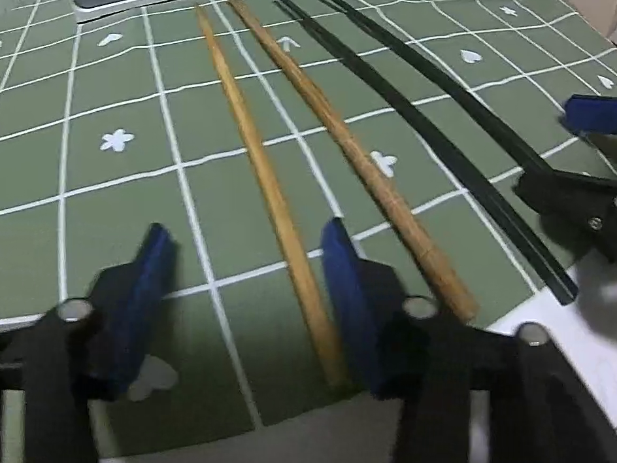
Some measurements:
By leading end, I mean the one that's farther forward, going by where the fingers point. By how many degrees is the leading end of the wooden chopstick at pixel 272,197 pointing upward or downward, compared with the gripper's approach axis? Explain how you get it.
Ends: upper 198,5; lower 345,388
Axis, lower to upper (right, down, forward): x=-0.34, y=-0.80, z=0.50
Fingers: x=-0.16, y=-0.48, z=0.86
Result: 27 degrees up

